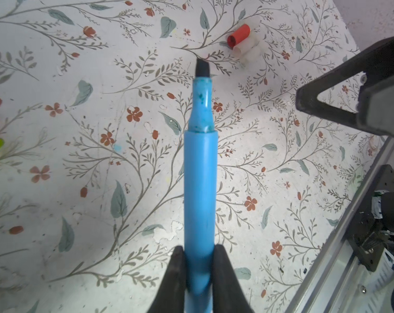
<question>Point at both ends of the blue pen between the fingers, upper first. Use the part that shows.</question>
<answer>x=201, y=58 and x=197, y=312</answer>
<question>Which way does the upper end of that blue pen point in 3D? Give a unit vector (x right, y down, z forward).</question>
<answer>(0.01, -0.99, -0.17)</answer>
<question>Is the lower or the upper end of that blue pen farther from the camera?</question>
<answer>The lower end</answer>
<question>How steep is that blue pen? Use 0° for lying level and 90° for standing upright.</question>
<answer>21 deg</answer>
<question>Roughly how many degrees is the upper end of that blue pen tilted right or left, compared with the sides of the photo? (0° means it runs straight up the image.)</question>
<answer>1 deg right</answer>
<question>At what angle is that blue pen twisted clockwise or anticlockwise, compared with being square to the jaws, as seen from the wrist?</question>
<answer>1 deg clockwise</answer>
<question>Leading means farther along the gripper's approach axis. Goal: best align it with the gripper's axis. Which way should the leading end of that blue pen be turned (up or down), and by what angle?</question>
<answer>Turn it 73 deg down</answer>
